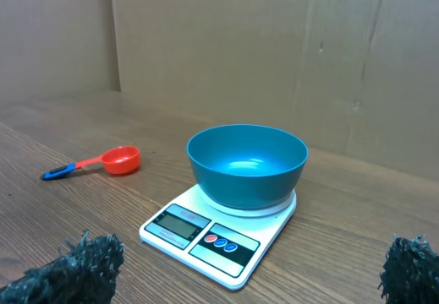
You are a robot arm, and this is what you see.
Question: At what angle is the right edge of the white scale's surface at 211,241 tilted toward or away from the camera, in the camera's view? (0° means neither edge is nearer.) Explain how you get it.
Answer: Normal (right, down, forward): [-0.05, -0.86, -0.51]
Result: toward by 6 degrees

